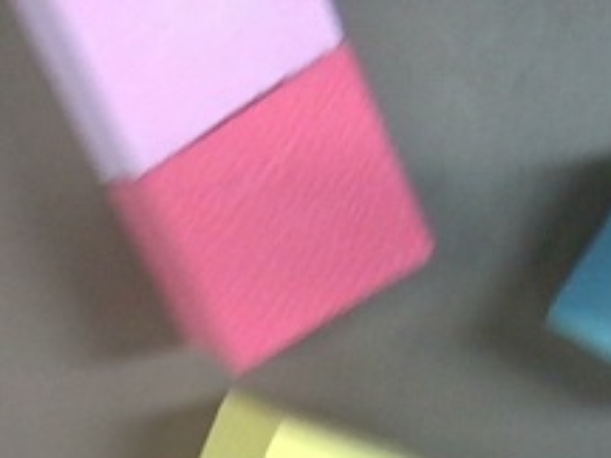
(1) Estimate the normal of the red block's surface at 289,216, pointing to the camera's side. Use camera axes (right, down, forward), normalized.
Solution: x=0.31, y=0.03, z=-0.95
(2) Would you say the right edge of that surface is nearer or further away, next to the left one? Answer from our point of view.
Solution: Further away
